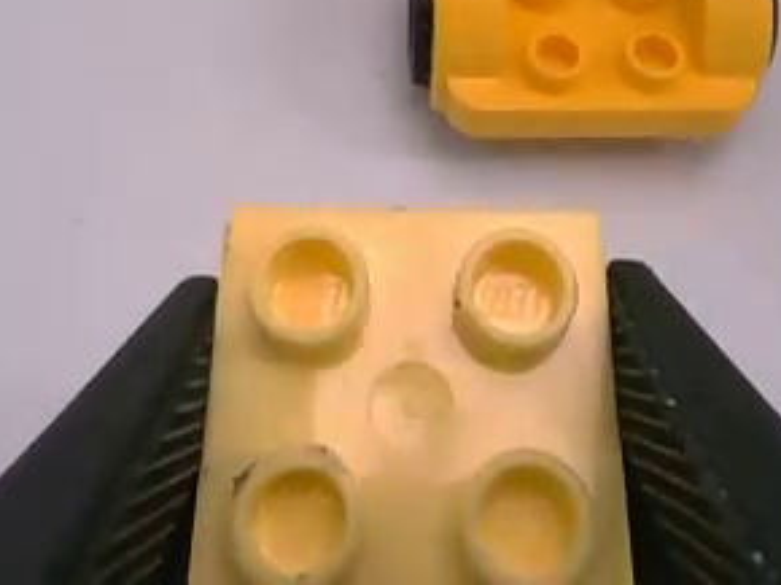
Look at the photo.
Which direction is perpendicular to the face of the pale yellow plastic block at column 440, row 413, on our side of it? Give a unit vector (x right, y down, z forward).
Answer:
(0.00, -0.25, -0.97)
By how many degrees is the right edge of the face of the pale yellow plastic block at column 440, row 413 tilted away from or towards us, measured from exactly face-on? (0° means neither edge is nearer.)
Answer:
Away by 2 deg
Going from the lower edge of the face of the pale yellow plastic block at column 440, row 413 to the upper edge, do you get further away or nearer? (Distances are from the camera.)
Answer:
Further away
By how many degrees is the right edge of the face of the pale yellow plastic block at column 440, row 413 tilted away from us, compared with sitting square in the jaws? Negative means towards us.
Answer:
1
